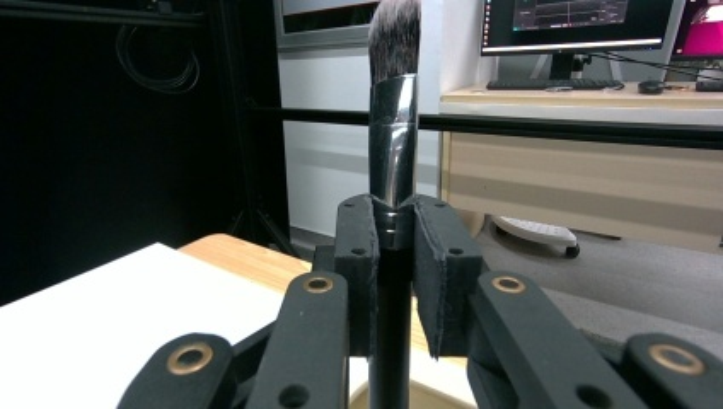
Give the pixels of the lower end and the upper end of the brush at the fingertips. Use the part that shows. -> (388, 248) and (397, 0)
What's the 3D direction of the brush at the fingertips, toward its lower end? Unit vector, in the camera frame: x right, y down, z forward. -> [-0.03, 0.99, 0.11]
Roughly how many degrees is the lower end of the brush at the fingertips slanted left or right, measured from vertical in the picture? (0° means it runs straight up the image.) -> Left by 2°
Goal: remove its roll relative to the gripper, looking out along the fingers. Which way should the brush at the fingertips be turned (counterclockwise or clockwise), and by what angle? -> Turn it counterclockwise by 1°
